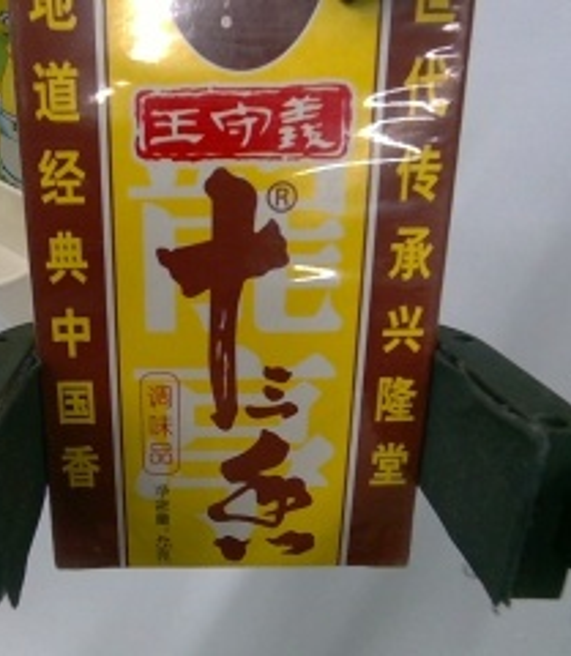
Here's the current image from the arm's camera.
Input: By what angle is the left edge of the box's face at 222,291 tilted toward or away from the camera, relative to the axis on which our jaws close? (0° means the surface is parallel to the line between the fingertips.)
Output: 0°
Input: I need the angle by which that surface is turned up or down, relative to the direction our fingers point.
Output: up by 5°
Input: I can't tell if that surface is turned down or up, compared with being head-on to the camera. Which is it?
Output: down
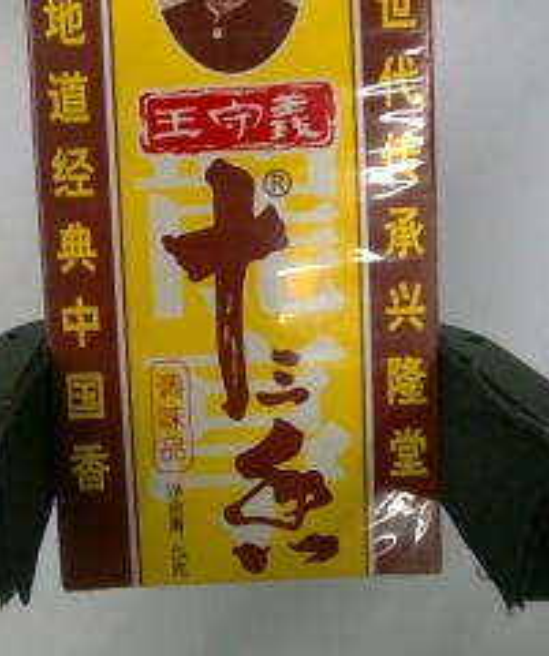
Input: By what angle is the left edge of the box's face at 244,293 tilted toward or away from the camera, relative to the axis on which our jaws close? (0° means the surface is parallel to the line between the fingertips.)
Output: 0°
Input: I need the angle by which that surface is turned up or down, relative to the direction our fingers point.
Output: up by 11°
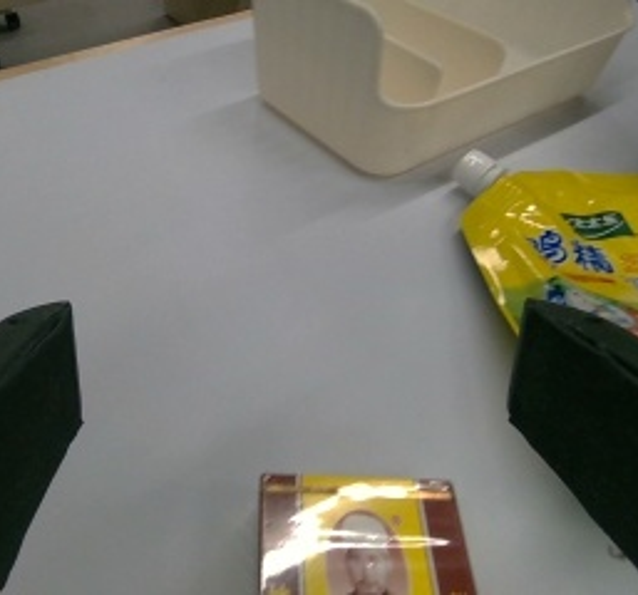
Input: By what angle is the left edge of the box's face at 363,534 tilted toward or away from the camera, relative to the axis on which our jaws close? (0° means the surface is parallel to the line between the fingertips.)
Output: toward by 2°
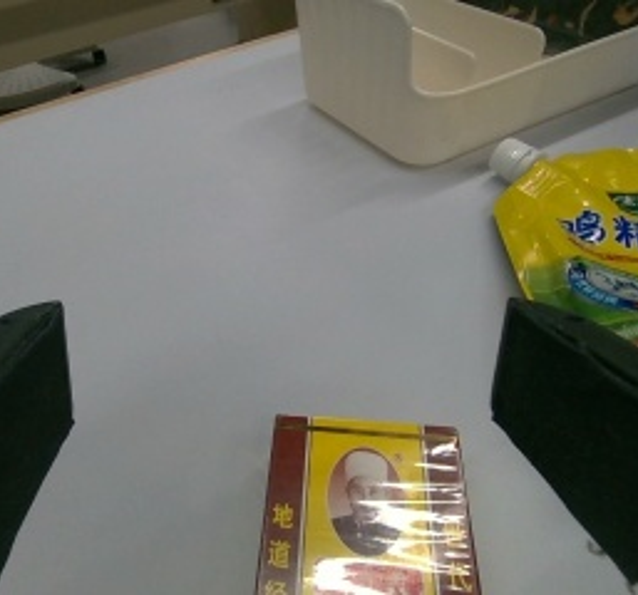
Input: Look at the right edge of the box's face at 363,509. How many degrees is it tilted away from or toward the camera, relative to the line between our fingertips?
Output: toward by 5°
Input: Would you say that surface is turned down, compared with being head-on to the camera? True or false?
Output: false
